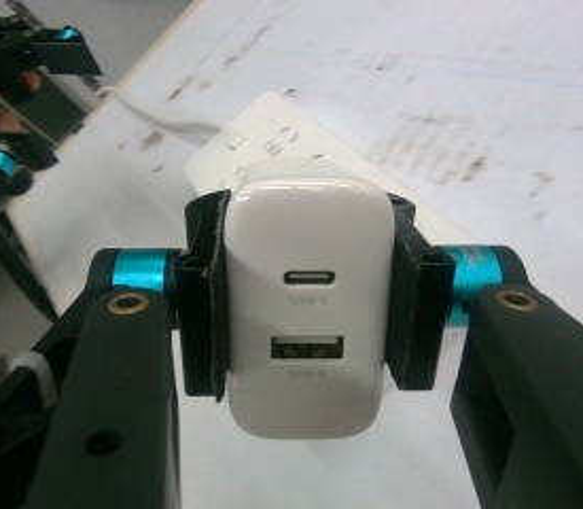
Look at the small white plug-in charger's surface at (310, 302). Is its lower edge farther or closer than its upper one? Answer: farther
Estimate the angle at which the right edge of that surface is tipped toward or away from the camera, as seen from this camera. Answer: away from the camera by 5°
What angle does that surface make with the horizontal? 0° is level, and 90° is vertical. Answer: 56°
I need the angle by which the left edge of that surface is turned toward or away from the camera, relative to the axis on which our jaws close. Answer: away from the camera by 2°
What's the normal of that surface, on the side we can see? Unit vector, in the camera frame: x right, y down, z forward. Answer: (0.04, 0.22, -0.97)
